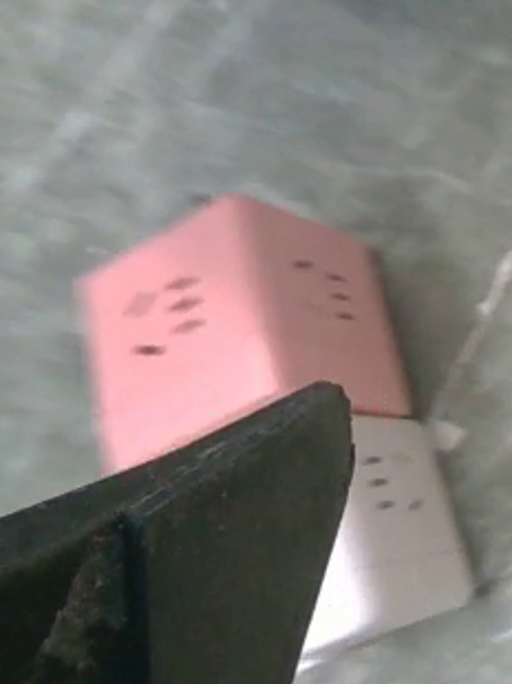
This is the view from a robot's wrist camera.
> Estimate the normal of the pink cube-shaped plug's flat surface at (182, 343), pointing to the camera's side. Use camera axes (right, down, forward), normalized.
[-0.67, -0.16, -0.72]
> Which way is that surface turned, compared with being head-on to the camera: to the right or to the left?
To the left.
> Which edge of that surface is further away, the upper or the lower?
The upper edge.
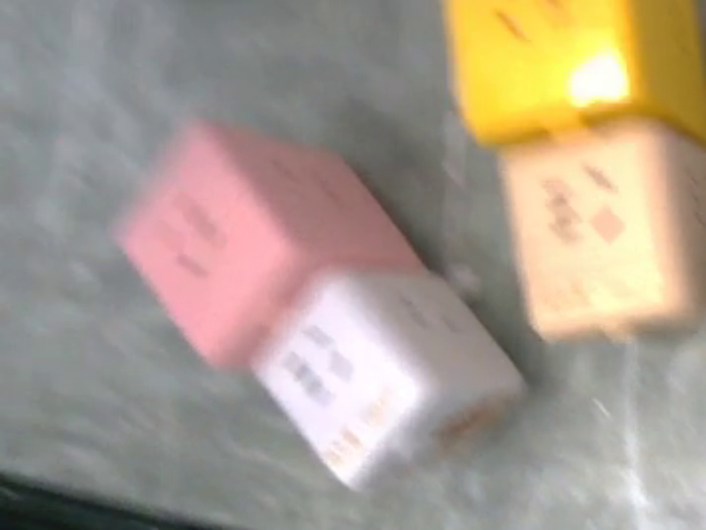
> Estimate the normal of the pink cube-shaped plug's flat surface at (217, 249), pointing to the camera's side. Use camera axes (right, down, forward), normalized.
[-0.73, -0.05, -0.69]
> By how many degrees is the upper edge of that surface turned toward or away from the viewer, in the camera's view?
Away from the viewer by 5°.
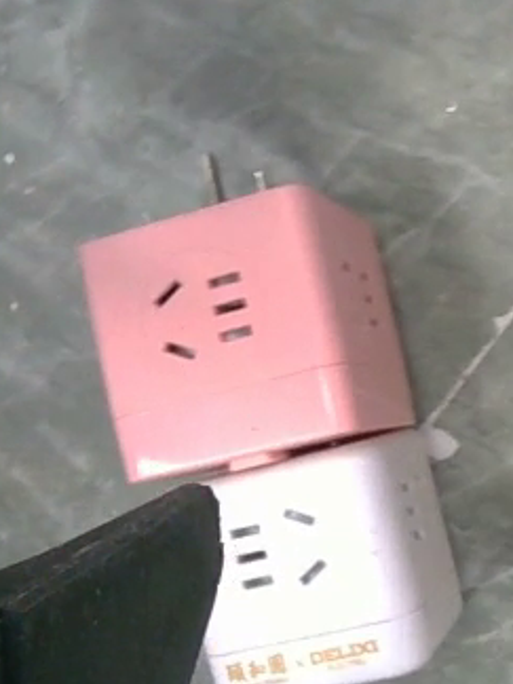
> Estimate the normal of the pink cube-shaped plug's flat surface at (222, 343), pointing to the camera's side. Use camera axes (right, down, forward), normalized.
[-0.40, -0.05, -0.92]
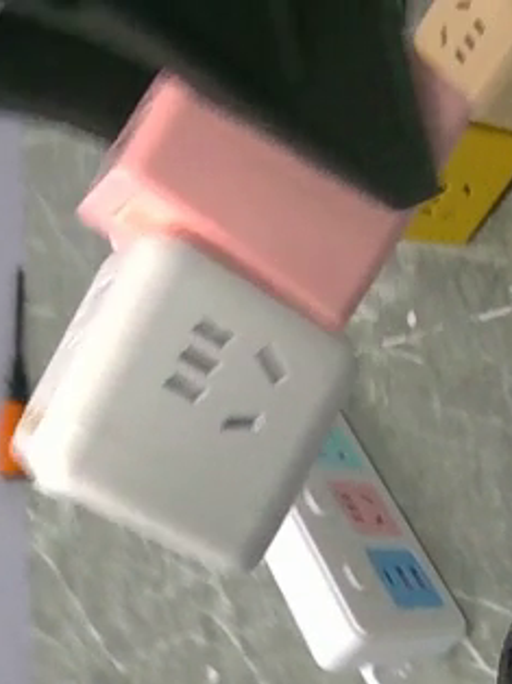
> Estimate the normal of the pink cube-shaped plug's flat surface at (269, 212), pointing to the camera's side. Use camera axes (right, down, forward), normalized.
[0.31, 0.06, -0.95]
